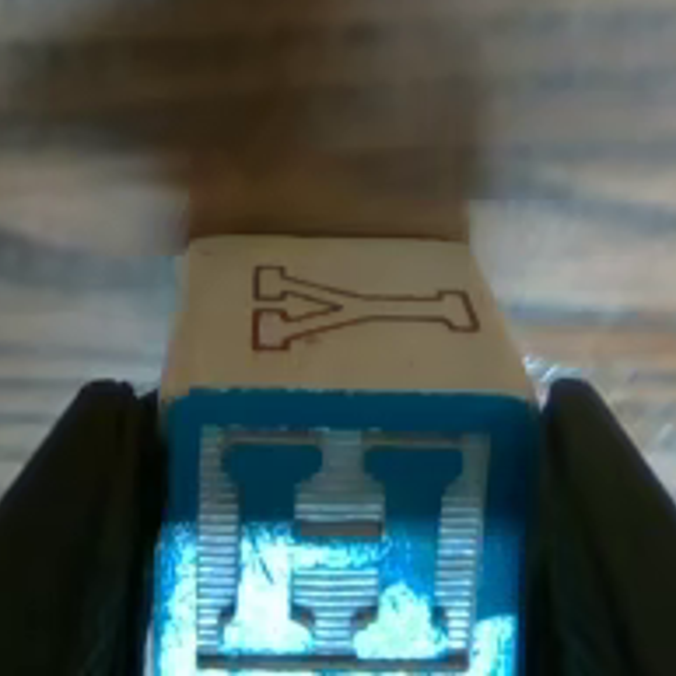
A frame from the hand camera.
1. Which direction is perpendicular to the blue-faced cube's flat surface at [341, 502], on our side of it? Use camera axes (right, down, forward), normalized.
x=0.07, y=0.26, z=-0.96
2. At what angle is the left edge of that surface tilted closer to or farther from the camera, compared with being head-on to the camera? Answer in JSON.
{"direction": "closer", "degrees": 4}
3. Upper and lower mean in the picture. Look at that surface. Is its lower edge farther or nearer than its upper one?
farther
